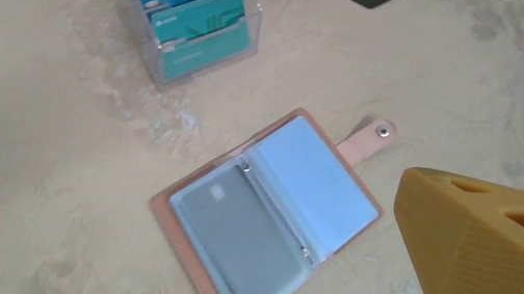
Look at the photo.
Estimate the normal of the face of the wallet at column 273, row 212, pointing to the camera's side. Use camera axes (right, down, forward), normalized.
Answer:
[0.34, -0.30, -0.89]
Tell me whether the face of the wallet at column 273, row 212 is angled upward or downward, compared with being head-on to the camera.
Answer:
up
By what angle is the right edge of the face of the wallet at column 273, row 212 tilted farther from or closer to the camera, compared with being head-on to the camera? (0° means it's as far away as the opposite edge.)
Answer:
22° farther
